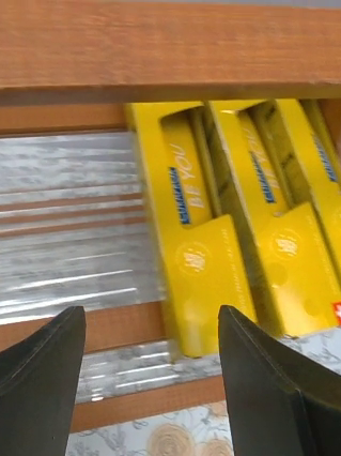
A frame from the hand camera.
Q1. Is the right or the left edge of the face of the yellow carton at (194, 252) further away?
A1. right

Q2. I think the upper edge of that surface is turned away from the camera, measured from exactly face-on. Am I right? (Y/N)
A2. Y

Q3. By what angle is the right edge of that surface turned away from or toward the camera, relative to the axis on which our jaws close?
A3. 8 degrees away

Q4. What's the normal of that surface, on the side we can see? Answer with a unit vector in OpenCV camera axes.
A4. [0.17, -0.37, -0.91]

